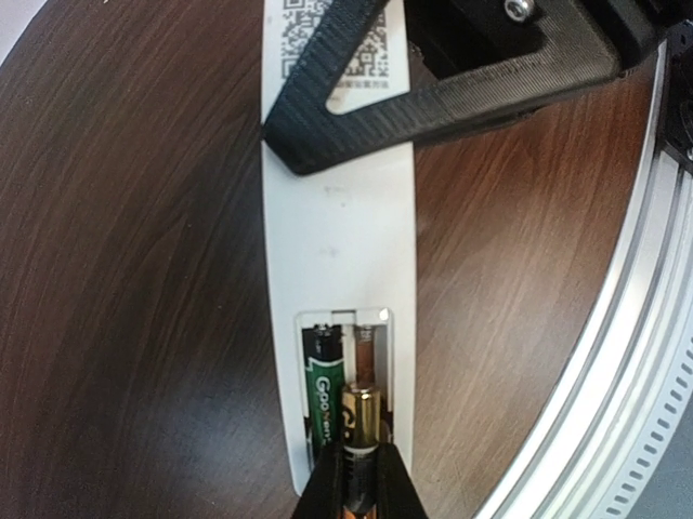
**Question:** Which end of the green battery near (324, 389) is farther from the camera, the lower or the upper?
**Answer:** Lower

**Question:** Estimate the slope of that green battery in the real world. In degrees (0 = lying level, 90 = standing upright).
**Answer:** 15 degrees

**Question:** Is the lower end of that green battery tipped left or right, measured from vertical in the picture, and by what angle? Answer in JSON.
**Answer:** {"direction": "right", "degrees": 3}

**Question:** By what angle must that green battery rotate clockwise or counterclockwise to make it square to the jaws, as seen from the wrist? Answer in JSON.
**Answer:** {"turn": "clockwise", "degrees": 1}

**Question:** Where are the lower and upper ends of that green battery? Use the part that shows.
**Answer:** (328, 453) and (322, 326)

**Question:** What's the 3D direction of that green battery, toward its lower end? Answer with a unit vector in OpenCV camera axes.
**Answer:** [0.01, 0.99, 0.14]

